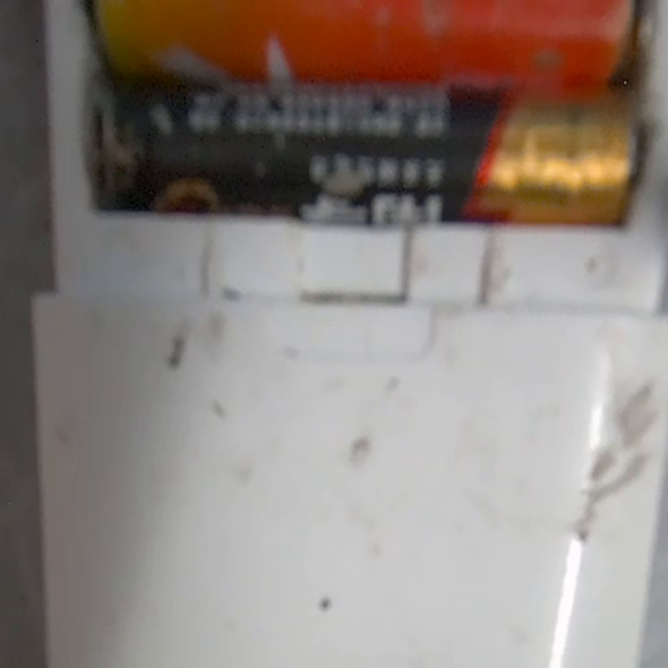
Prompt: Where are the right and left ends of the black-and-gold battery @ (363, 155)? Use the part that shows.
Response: (638, 162) and (93, 148)

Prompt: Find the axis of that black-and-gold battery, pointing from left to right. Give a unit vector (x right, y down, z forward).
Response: [1.00, 0.04, -0.04]

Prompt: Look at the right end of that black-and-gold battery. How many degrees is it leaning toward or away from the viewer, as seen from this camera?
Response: Toward the viewer by 1 degree.

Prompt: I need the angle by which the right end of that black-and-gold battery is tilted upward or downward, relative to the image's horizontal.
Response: Downward by 2 degrees.

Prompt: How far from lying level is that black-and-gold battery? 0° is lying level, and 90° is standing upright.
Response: 1 degree.

